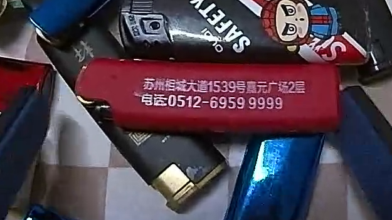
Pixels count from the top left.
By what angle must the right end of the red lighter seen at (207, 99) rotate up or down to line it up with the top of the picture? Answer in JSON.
{"turn": "up", "degrees": 1}
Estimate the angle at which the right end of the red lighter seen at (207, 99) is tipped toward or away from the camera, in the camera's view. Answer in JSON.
{"direction": "none", "degrees": 0}
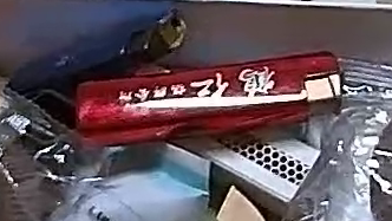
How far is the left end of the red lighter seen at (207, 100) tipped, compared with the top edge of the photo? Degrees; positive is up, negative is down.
-8
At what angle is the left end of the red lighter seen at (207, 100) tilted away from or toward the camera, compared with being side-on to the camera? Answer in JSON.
{"direction": "away", "degrees": 4}
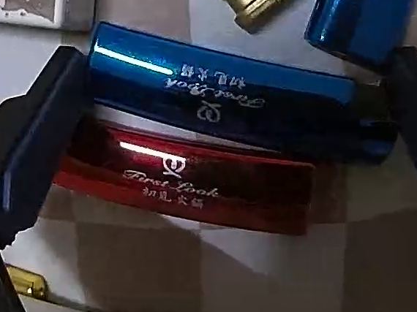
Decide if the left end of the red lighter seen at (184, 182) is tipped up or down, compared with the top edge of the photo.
up
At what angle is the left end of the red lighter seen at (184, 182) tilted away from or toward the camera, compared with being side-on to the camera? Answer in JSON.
{"direction": "away", "degrees": 10}
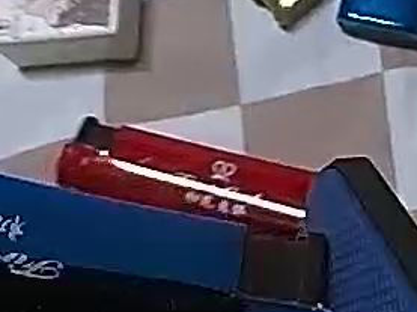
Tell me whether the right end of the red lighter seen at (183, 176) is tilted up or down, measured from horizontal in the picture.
down
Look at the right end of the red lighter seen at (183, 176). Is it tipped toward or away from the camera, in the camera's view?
toward
